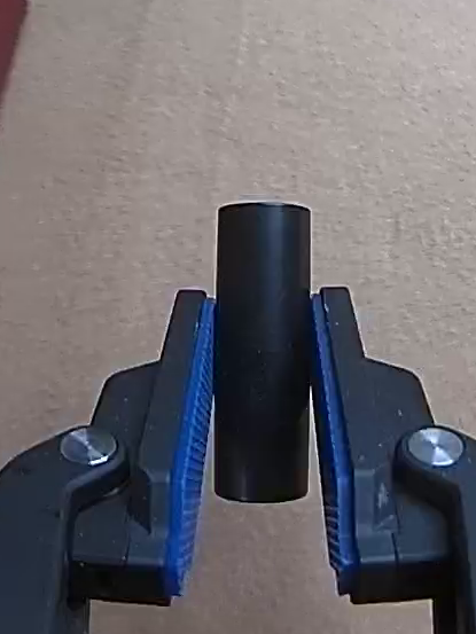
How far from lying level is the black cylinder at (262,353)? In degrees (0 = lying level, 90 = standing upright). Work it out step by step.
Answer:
Ends: upper (257,203); lower (266,502)
Axis, lower to upper (right, down, forward): (-0.03, -1.00, -0.04)
Up: (-0.20, -0.16, -0.97)
Result: 11°.
